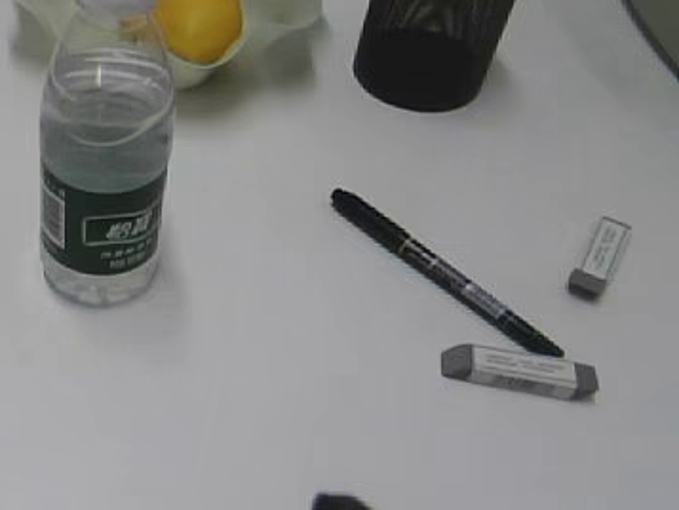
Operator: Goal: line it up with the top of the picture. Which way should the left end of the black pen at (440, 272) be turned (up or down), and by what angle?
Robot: Turn it down by 36°.
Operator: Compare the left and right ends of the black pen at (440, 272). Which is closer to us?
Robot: The right end.
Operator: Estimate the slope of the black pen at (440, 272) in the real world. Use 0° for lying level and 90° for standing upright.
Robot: 0°.
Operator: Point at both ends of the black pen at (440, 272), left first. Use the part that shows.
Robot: (332, 193) and (558, 358)
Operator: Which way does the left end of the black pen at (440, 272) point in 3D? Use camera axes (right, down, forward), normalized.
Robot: (-0.73, -0.59, 0.35)
